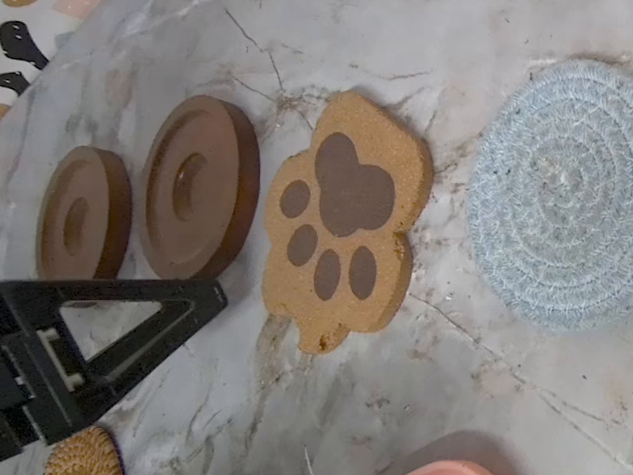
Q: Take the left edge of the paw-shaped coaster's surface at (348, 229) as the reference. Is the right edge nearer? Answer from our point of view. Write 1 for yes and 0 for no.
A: 1
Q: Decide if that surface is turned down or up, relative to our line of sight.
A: up
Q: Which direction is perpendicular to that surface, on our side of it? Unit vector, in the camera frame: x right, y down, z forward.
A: x=-0.83, y=-0.14, z=-0.54
